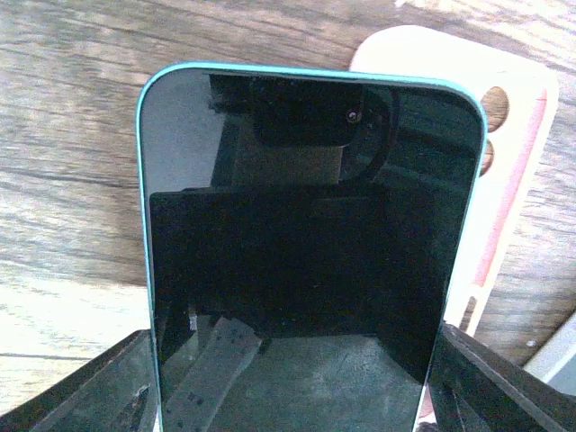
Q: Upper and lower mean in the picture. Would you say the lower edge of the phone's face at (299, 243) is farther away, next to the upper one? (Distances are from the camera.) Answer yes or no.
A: Yes
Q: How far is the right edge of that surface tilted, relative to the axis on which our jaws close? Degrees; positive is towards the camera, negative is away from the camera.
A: -4
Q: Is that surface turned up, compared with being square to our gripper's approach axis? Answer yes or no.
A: Yes
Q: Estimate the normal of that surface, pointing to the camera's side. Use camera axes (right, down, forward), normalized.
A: [0.06, 0.26, -0.96]
